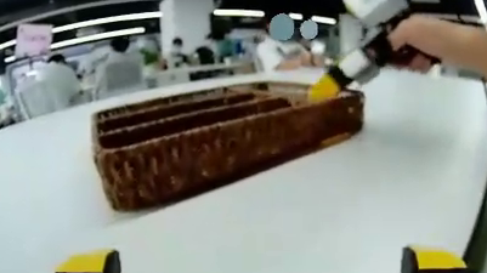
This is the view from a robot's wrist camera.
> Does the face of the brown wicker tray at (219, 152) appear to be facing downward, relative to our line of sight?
Yes.
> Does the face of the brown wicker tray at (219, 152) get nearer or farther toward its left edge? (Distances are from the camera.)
Nearer.
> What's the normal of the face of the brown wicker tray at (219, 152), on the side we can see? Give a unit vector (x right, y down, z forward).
[0.54, 0.17, -0.82]
